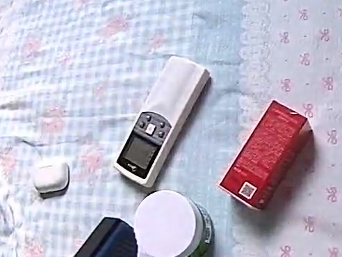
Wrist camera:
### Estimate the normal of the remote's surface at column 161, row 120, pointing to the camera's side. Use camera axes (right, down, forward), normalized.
(-0.46, -0.32, -0.83)

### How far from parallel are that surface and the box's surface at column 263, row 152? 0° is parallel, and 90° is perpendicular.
5 degrees.

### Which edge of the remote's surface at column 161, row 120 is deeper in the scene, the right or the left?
Left.

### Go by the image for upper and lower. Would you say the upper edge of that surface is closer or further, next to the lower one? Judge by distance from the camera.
Further.

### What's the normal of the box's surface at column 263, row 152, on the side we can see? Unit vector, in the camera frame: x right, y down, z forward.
(-0.39, -0.28, -0.88)

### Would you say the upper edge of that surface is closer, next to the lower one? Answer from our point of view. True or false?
False.

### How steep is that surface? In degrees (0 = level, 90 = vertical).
6 degrees.

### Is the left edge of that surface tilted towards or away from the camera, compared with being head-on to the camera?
Away.

